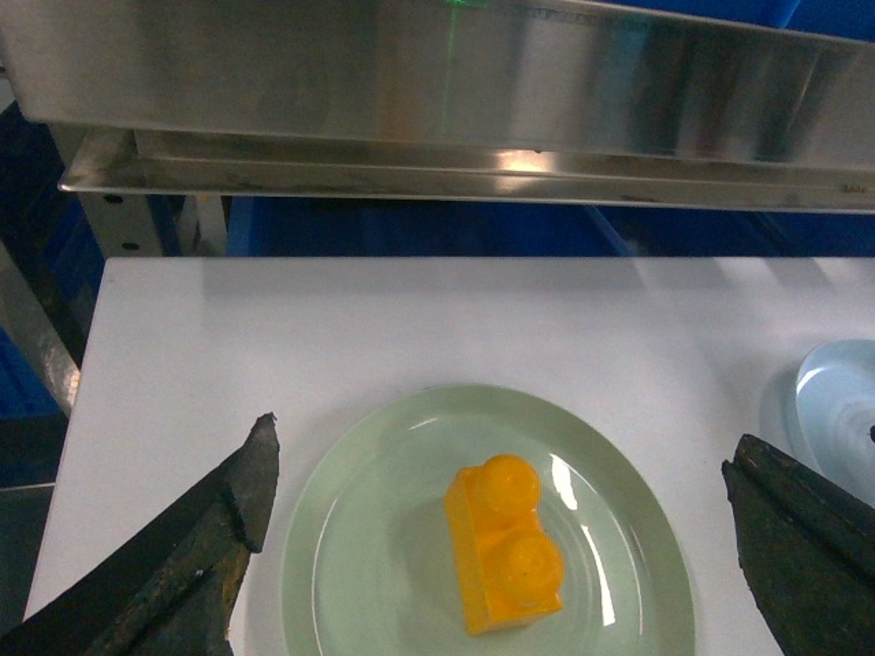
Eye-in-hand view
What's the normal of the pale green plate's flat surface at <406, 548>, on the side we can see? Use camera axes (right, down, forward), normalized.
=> x=0.19, y=-0.58, z=-0.79
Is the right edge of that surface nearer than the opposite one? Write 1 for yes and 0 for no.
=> 0
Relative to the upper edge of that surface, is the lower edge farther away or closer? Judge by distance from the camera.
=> closer
